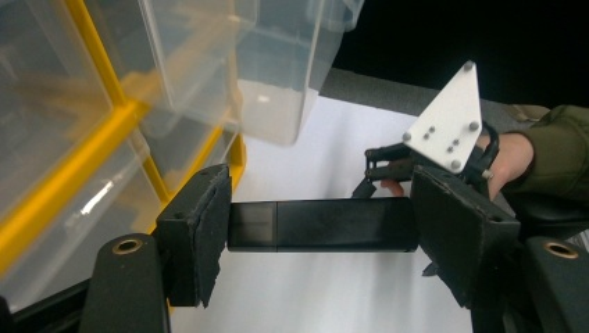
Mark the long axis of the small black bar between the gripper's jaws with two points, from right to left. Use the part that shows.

column 416, row 224 and column 228, row 228

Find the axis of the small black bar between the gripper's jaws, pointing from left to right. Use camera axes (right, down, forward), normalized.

x=1.00, y=-0.03, z=-0.04

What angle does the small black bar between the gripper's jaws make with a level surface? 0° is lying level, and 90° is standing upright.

7°

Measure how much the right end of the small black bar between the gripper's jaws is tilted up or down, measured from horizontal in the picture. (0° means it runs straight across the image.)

Up by 1°

